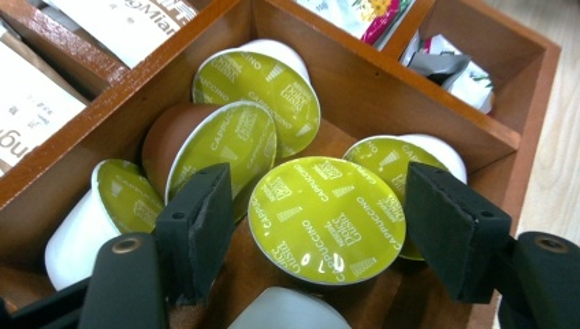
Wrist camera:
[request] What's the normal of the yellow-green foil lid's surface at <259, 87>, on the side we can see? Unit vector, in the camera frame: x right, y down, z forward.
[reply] x=-0.18, y=0.69, z=-0.70
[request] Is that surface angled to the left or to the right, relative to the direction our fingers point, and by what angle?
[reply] 11 degrees left
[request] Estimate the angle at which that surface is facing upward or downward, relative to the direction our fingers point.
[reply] 27 degrees down
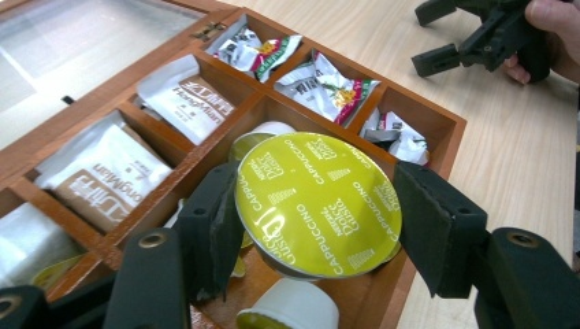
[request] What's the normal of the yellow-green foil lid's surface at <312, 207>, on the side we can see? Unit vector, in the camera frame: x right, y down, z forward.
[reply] x=0.09, y=-0.59, z=-0.80
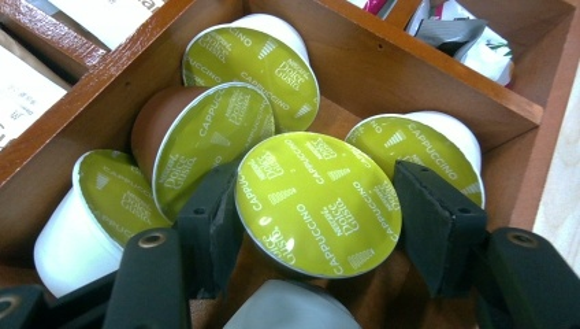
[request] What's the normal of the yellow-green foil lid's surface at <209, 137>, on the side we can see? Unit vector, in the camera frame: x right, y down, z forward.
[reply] x=0.78, y=0.29, z=-0.56
